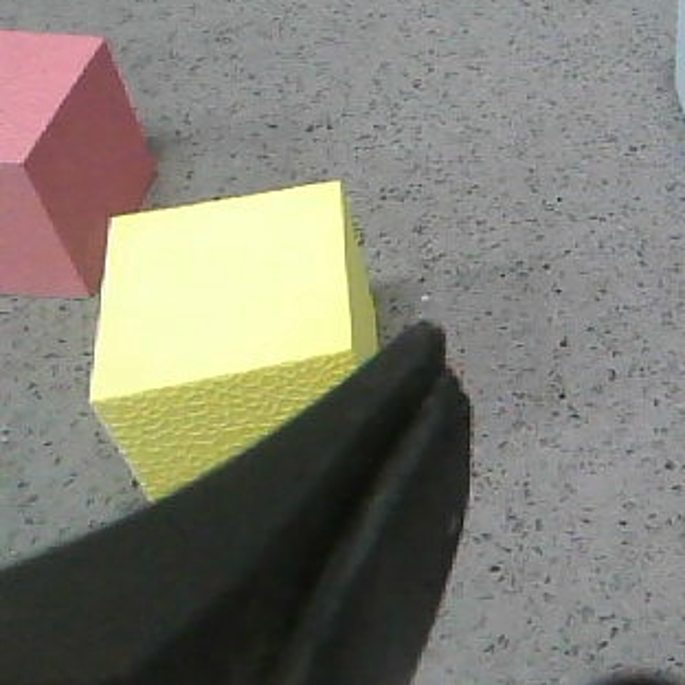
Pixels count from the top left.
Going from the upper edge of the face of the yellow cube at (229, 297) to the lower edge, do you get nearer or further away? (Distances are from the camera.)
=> nearer
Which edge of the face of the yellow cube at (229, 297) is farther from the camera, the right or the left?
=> left
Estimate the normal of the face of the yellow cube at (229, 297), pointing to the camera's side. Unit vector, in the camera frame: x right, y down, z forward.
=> (-0.20, -0.61, -0.77)
